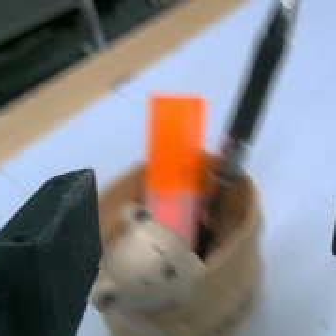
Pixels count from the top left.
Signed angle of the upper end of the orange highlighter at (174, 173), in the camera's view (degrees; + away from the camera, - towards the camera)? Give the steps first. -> Ends: upper (174, 94); lower (175, 248)
Axis, lower to upper (right, down, forward): x=0.00, y=-0.99, z=-0.13
Result: -9
